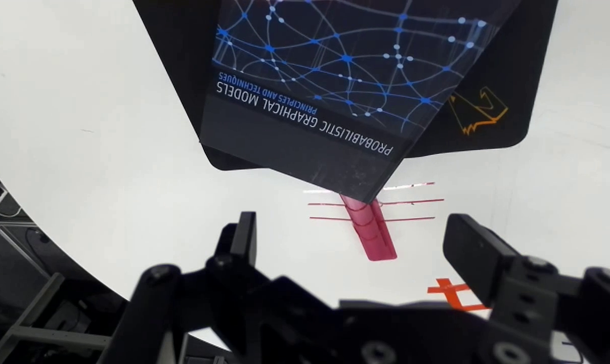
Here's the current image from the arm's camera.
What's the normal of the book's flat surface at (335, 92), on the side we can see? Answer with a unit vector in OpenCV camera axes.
x=-0.14, y=0.66, z=-0.74
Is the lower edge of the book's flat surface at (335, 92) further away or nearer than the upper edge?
Further away.
